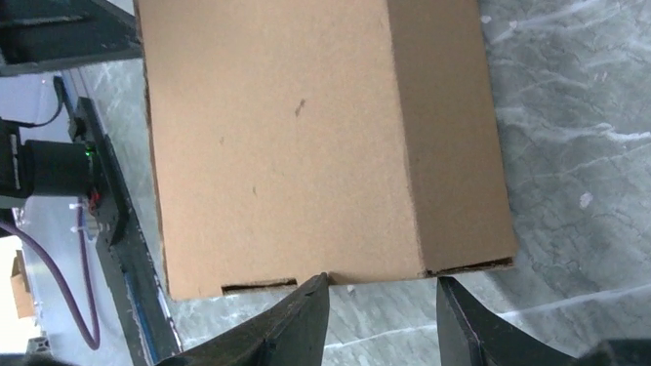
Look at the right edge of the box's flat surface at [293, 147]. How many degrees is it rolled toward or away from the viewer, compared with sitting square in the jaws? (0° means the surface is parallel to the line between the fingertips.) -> toward by 38 deg
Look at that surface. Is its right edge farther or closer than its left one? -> closer
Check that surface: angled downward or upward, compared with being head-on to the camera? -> up
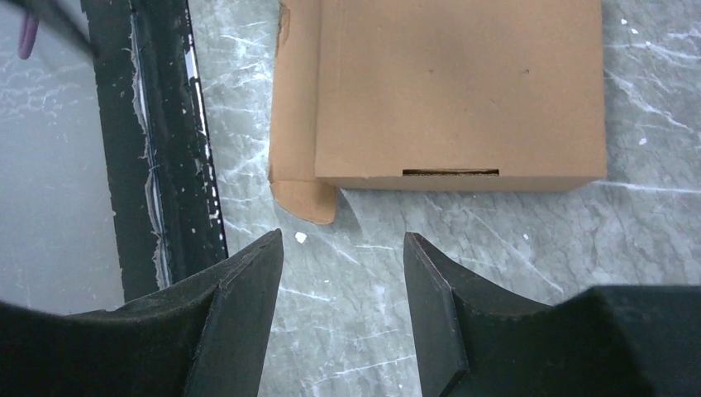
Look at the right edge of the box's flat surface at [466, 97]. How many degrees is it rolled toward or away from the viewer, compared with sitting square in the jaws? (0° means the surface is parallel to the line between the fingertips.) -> toward by 12 deg
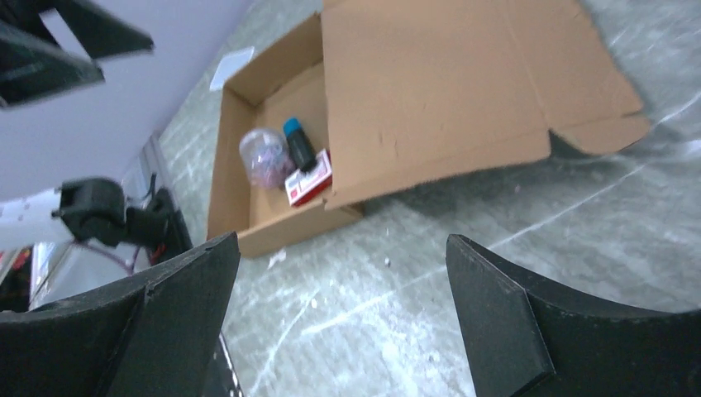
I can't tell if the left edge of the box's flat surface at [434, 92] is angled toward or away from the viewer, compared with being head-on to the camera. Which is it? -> away
